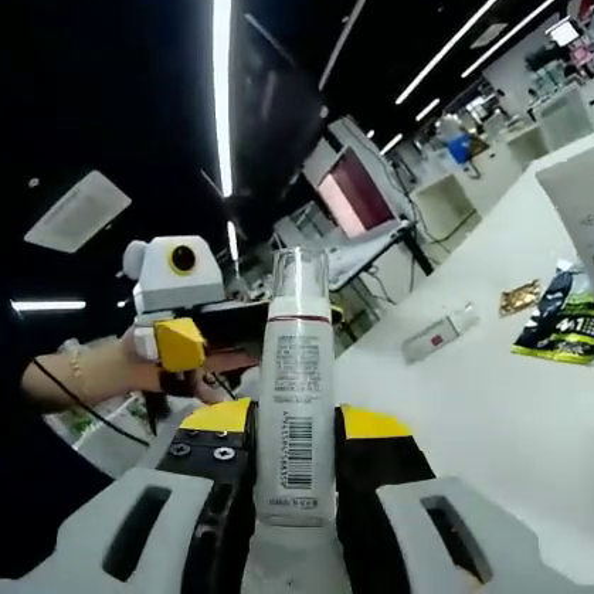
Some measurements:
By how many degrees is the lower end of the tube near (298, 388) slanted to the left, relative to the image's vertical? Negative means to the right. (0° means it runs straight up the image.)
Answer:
0
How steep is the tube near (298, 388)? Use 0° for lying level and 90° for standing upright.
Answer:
37 degrees
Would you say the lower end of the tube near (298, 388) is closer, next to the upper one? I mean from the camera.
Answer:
yes
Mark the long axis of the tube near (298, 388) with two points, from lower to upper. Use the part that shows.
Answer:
(297, 525) and (299, 248)
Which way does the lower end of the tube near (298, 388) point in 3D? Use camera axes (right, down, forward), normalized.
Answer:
[-0.01, 0.84, -0.55]
